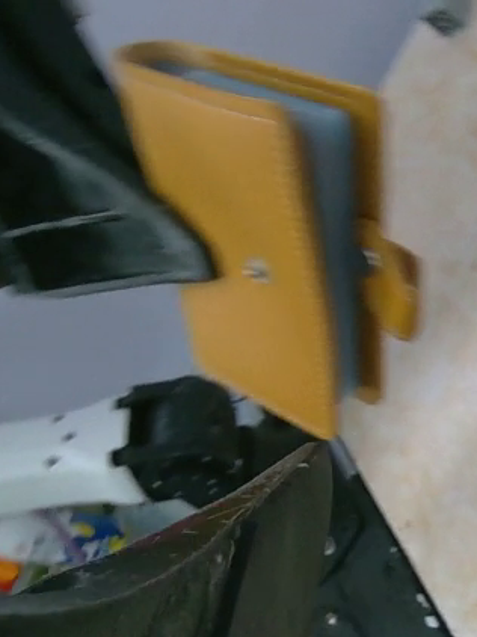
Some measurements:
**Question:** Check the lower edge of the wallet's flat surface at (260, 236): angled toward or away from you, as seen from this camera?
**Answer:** Away

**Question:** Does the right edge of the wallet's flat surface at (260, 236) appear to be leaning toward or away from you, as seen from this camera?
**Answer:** Toward

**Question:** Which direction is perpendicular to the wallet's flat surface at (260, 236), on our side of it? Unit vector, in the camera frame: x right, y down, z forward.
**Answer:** [-0.73, 0.44, -0.53]

